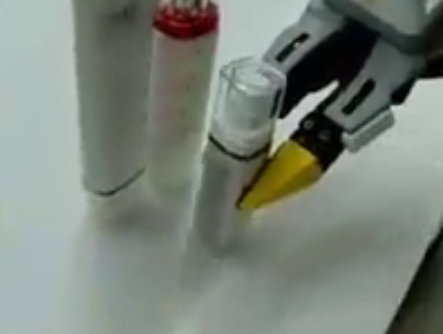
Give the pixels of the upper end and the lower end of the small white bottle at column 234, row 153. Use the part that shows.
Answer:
column 261, row 60 and column 207, row 247
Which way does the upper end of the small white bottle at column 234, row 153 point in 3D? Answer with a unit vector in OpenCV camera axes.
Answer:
(0.21, -0.76, -0.61)
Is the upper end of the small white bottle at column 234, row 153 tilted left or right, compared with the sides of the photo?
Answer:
right
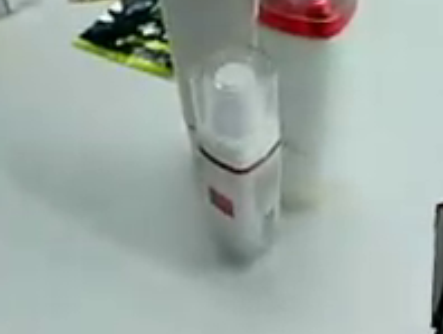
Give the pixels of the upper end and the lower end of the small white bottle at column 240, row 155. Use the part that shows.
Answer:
column 234, row 51 and column 244, row 258
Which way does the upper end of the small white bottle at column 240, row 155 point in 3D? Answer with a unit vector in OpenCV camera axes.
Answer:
(-0.06, -0.70, -0.71)
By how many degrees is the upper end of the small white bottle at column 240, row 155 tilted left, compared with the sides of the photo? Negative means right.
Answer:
3
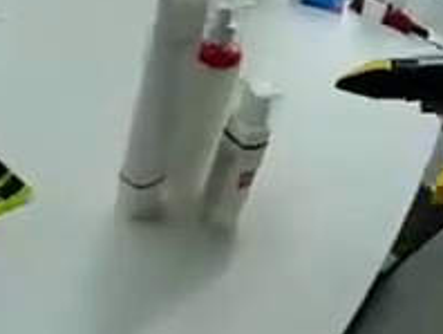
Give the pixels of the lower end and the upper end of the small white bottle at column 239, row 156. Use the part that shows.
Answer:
column 212, row 225 and column 262, row 86
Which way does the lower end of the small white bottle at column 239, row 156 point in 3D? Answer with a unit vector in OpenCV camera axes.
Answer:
(-0.29, 0.80, 0.53)
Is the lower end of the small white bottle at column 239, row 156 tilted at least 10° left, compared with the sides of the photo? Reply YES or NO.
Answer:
YES
